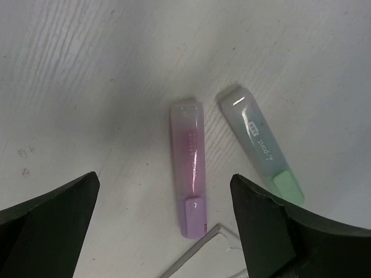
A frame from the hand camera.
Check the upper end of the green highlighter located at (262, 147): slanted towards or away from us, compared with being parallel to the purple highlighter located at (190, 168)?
Towards
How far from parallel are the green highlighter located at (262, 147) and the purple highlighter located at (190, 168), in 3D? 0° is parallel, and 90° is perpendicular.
30 deg
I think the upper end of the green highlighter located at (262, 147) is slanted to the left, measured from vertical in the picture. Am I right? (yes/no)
Yes
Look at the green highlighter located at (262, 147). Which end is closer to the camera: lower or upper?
Upper
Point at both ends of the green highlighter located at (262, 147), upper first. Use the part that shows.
(231, 91) and (295, 207)
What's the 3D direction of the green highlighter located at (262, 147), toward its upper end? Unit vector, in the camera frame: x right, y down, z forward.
[-0.54, -0.78, -0.32]
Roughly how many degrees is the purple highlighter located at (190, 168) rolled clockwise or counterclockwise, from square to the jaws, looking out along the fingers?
5 deg CCW
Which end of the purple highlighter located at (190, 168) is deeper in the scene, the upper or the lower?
Lower
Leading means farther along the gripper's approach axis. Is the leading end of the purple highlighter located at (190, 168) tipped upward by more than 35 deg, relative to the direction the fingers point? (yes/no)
Yes
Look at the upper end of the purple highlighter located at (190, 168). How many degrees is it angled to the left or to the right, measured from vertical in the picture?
3 deg left
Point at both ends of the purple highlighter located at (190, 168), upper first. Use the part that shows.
(186, 100) and (193, 238)
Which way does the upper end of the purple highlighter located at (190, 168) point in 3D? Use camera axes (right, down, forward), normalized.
[-0.06, -0.97, -0.25]
